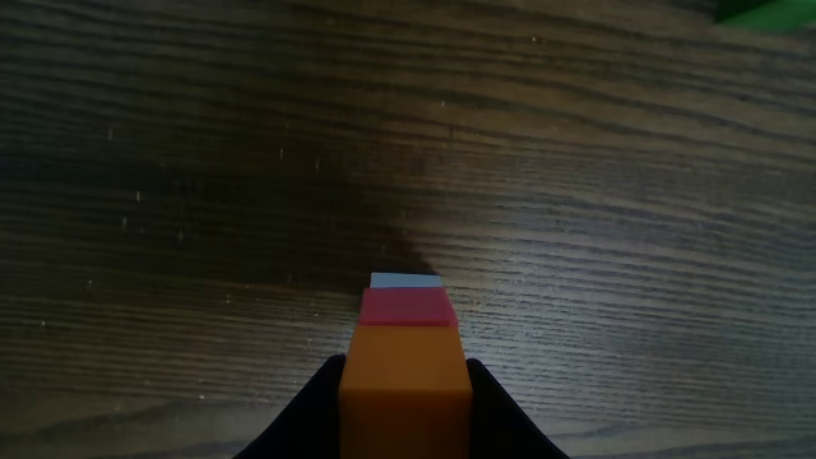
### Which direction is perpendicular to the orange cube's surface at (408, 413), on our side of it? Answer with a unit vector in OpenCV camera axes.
x=-0.01, y=0.10, z=-1.00

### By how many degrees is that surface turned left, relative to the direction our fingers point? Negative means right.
-2

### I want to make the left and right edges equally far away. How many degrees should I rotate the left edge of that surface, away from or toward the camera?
turn it toward the camera by 1 deg

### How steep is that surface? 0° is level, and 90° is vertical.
6 deg

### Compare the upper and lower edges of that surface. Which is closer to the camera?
upper

